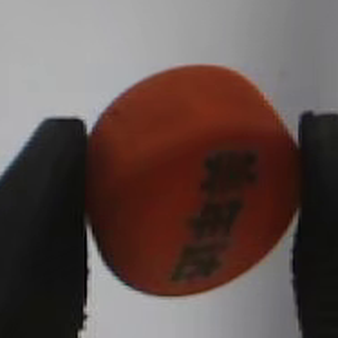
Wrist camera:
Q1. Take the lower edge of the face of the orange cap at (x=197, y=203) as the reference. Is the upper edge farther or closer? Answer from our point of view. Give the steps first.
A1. Normal (right, down, forward): [0.21, 0.60, -0.78]
Result: Closer

